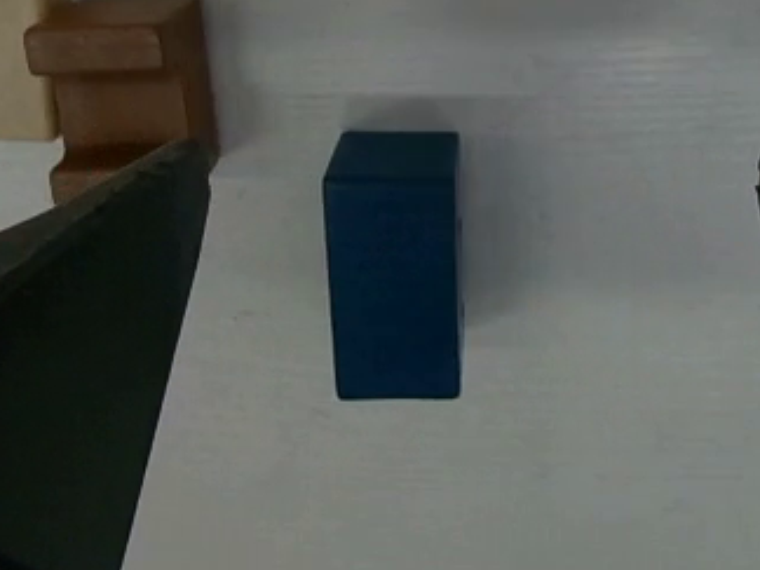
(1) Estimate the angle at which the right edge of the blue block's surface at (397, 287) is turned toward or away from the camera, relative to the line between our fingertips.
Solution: Away by 4°.
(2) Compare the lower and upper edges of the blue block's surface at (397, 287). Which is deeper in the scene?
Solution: Lower.
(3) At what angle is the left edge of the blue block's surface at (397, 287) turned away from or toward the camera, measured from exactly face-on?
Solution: Away by 2°.
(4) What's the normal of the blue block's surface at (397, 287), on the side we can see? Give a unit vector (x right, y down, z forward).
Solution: (-0.05, 0.50, -0.86)
